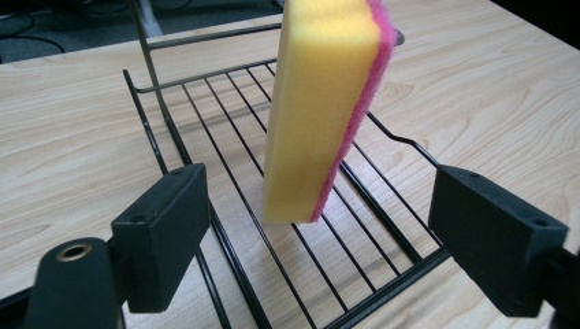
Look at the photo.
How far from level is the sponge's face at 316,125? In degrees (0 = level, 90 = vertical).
88°

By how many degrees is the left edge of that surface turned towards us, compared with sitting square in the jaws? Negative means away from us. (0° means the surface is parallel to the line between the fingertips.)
-5

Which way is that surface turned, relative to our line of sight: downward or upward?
down

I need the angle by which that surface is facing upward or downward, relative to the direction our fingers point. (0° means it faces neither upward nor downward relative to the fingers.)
33° down

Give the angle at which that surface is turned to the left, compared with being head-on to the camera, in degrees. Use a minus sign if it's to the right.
2

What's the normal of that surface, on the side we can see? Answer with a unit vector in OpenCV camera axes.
(-0.09, 0.77, -0.63)

